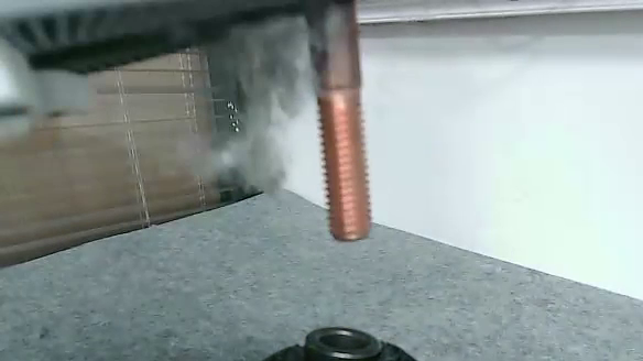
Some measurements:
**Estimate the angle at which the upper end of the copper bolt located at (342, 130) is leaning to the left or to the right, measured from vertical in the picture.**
To the left by 5 degrees

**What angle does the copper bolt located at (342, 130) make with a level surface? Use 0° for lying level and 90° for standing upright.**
80 degrees

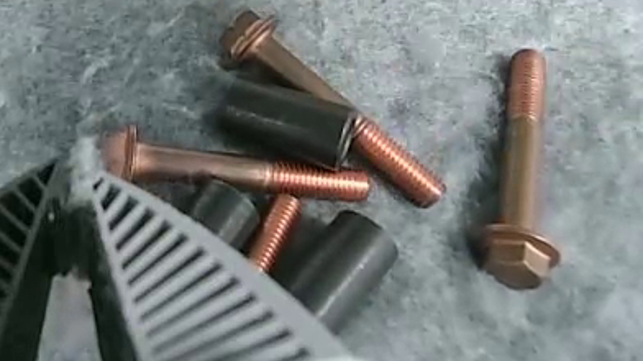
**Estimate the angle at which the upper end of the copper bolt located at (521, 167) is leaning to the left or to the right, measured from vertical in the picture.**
To the right by 4 degrees

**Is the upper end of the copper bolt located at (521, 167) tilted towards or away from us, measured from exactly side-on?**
Away from us

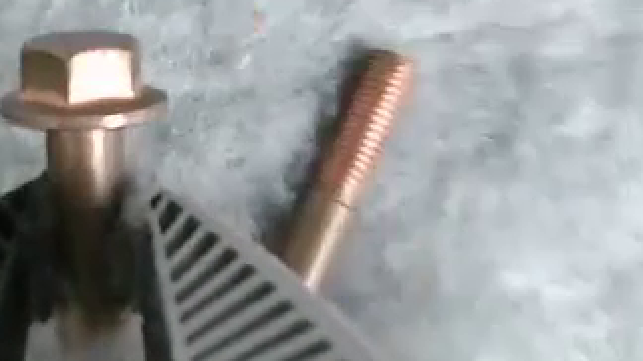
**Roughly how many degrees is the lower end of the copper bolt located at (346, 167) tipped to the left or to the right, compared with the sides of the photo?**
To the left by 25 degrees

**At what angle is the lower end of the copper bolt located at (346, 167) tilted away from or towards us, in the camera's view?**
Towards us by 3 degrees

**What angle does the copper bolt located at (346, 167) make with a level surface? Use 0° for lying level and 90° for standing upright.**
0 degrees

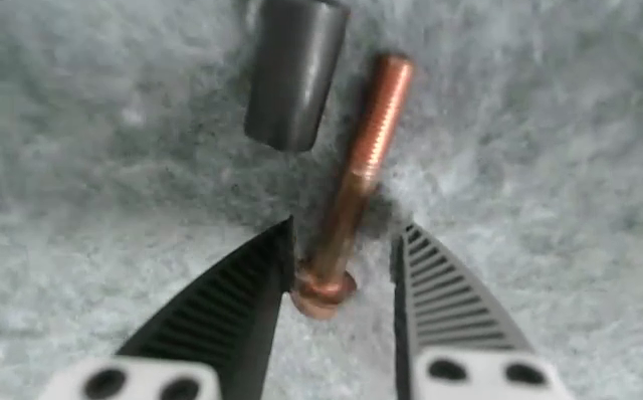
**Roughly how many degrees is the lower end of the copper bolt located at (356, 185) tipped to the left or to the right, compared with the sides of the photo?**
To the left by 19 degrees

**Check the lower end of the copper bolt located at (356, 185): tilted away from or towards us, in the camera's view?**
Away from us

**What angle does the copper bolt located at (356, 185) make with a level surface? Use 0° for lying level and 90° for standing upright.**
3 degrees

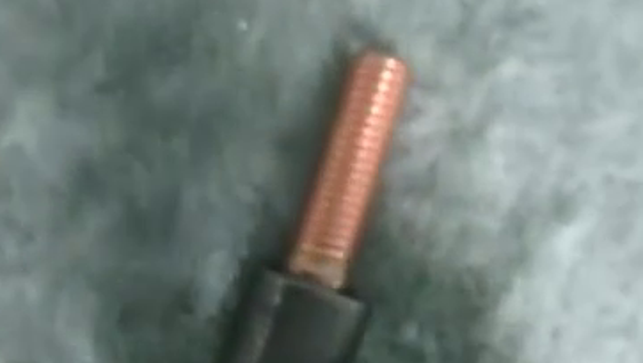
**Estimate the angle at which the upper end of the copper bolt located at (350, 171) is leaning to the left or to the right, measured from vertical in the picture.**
To the right by 18 degrees

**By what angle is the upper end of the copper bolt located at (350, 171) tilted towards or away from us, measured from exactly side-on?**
Away from us by 1 degree

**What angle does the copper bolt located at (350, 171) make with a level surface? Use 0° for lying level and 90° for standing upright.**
0 degrees

